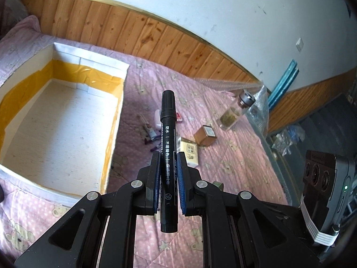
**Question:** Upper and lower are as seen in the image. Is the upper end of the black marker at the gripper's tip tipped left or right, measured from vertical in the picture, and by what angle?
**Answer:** 0°

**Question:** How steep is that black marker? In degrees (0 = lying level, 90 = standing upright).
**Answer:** 15°

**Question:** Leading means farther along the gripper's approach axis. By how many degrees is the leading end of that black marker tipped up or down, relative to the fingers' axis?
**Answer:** Up by 45°

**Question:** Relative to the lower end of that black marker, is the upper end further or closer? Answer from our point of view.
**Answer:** Further

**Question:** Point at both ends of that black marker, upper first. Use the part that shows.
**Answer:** (168, 90) and (169, 232)

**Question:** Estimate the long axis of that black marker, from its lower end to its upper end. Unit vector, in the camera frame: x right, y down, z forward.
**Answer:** (-0.04, -0.92, 0.40)

